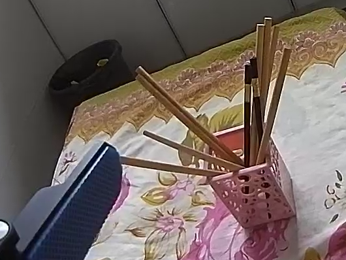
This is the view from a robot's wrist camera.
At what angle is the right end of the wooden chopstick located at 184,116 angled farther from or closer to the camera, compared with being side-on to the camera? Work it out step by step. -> Ends: right 234,160; left 135,70
Axis, left to right (right, down, forward): x=0.74, y=0.67, z=-0.05
Result: 3° closer to the camera.
